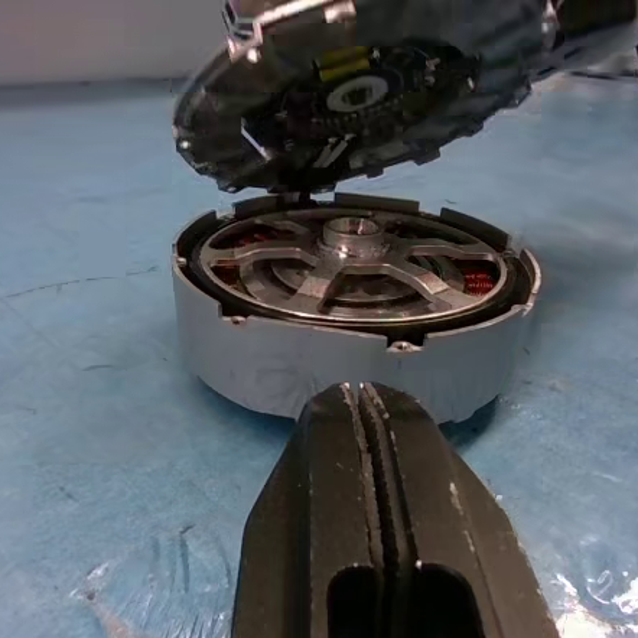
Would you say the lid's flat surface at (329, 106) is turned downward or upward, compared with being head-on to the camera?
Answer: Down
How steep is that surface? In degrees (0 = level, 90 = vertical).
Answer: 39 degrees
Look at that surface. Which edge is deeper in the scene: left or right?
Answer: Right
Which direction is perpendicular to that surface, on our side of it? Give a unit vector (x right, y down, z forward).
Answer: x=0.27, y=0.96, z=-0.10
